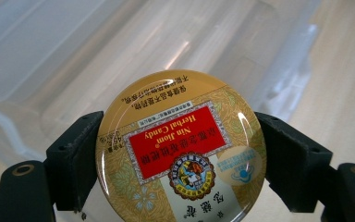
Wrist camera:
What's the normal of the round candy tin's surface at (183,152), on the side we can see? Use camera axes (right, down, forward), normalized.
x=0.10, y=-0.20, z=-0.97

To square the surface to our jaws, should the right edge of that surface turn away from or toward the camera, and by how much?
turn it 1 deg toward the camera

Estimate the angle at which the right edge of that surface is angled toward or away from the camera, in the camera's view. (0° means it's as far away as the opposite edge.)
7 deg away

